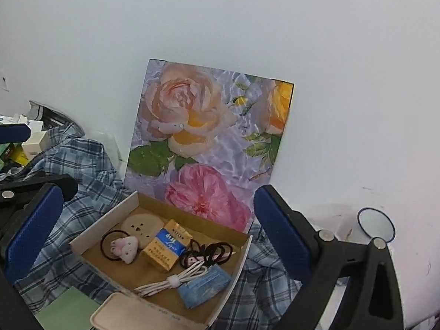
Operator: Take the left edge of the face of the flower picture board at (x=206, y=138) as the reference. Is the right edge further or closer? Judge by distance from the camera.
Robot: Closer.
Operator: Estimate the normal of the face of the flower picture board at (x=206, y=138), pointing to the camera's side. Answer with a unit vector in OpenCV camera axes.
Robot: x=-0.28, y=0.16, z=-0.95
